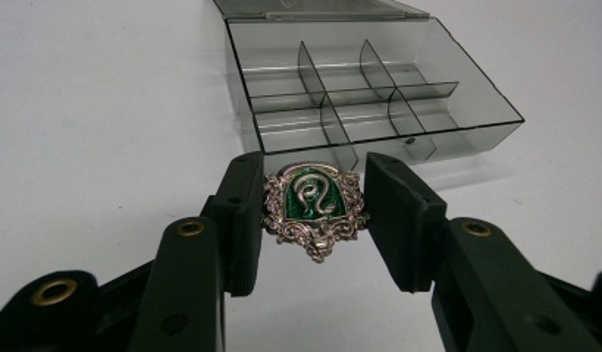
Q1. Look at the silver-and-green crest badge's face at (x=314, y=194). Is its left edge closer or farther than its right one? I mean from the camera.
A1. closer

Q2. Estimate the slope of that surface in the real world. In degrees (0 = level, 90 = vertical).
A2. 12 degrees

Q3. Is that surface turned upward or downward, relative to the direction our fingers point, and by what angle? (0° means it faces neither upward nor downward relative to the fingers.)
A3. up by 40 degrees

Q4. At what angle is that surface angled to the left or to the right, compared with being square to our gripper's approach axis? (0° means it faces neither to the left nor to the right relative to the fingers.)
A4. right by 7 degrees

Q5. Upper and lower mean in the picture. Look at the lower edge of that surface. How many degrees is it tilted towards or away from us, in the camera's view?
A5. towards by 19 degrees

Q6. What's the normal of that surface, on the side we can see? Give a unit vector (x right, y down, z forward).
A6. x=0.12, y=-0.37, z=-0.92

